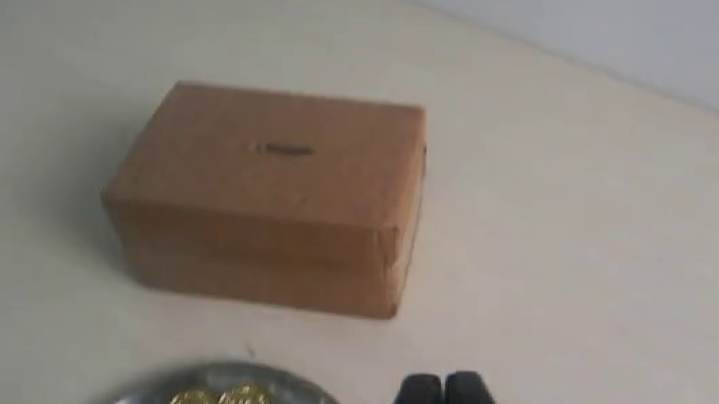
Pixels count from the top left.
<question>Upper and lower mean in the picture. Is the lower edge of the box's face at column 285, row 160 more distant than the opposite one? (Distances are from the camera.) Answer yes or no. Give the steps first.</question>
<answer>Normal (right, down, forward): (-0.07, -0.71, -0.70)
Result: no</answer>
